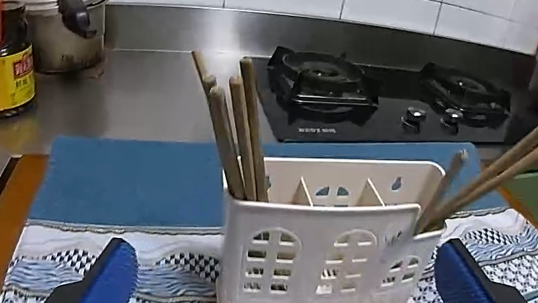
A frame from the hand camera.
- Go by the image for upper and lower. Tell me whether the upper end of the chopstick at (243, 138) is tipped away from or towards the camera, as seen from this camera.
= Towards.
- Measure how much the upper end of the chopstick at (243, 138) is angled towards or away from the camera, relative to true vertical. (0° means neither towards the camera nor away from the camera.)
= 11° towards.
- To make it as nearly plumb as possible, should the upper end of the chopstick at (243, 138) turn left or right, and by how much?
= Turn it 11° right.
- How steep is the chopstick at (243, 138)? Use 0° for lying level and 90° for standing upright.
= 74°.
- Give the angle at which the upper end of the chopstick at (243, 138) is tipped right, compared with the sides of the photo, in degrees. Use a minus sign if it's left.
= -7
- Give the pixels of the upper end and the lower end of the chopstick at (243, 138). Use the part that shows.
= (235, 75) and (251, 200)
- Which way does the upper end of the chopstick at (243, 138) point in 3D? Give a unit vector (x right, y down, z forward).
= x=-0.06, y=-0.72, z=-0.69
